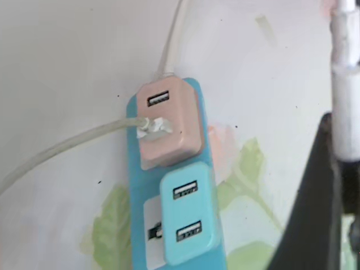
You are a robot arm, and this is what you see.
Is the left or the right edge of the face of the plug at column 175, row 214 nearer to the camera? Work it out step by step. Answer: Normal (right, down, forward): (-0.16, -0.14, -0.98)
Result: the right edge
